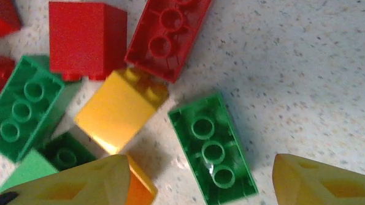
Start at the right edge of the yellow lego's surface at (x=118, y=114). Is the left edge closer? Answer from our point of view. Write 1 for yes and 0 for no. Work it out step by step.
Normal (right, down, forward): (-0.14, 0.22, -0.96)
Result: 0
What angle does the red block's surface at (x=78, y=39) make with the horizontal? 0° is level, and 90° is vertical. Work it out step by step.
Normal (right, down, forward): (-0.13, 0.24, -0.96)
Up: (-0.15, 0.22, -0.96)
Result: 2°
